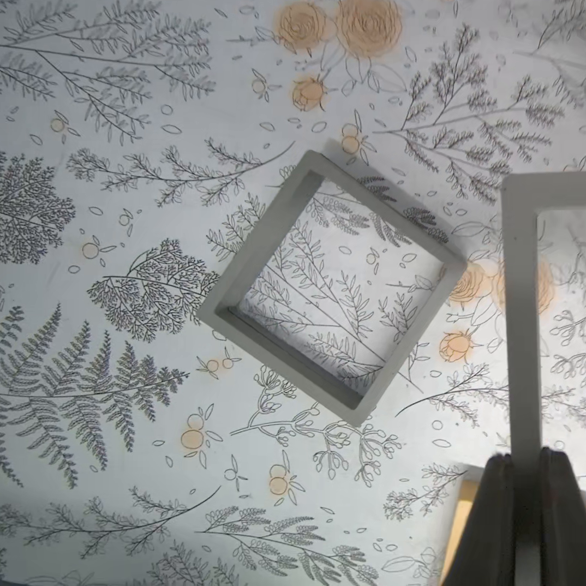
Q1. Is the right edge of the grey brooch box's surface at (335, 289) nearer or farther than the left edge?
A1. nearer

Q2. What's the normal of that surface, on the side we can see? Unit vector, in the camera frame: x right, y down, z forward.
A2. (-0.48, 0.08, -0.87)

